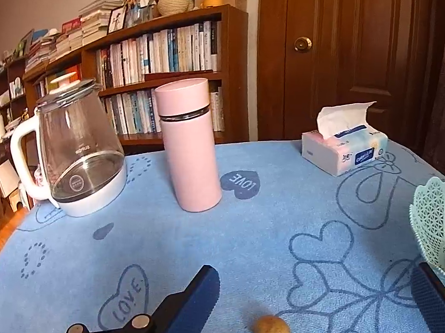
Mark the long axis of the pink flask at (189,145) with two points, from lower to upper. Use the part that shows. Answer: (202,210) and (181,79)
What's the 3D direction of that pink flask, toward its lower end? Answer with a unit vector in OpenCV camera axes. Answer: x=0.12, y=0.88, z=0.46
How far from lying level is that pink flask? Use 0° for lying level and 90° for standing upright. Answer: 90°
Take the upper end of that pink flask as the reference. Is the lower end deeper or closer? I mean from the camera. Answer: deeper
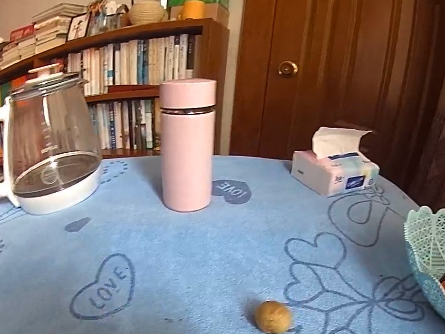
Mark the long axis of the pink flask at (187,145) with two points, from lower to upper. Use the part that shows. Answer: (187,212) and (189,78)
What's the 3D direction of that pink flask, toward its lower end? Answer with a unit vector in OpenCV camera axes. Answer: x=-0.05, y=0.93, z=0.37
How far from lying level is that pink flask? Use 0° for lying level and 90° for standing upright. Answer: 89°
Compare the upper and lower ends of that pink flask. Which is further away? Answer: lower
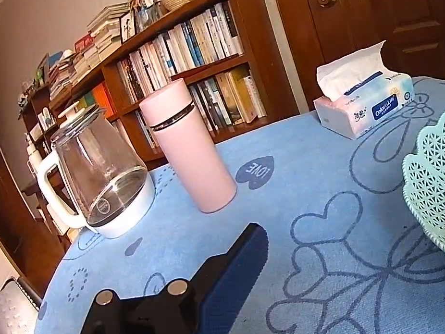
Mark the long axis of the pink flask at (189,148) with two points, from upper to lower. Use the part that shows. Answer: (161,88) and (223,206)
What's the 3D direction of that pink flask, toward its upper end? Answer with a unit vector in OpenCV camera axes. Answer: x=-0.45, y=-0.80, z=-0.40
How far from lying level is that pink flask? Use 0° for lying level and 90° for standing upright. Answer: 90°
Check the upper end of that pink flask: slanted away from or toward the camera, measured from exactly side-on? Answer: toward
